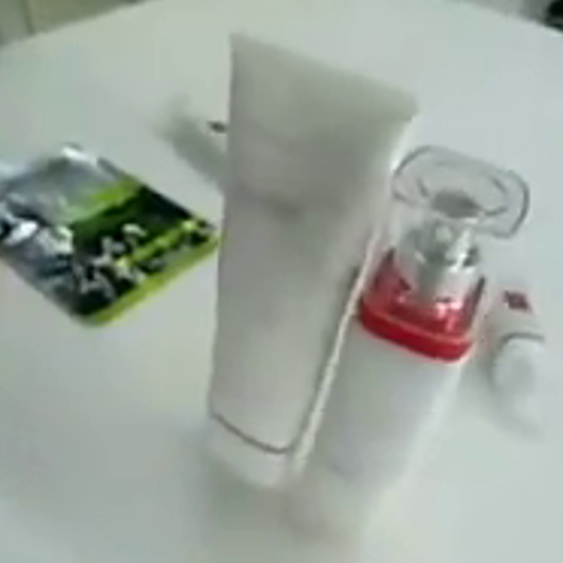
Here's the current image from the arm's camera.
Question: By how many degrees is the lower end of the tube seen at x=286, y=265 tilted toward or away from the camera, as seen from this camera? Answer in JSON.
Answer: {"direction": "away", "degrees": 39}

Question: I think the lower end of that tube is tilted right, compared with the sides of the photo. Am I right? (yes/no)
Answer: no

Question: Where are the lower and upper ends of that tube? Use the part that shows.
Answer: x=244, y=483 and x=324, y=46

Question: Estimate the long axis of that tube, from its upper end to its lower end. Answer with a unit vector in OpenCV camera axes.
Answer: [-0.14, 0.80, 0.58]

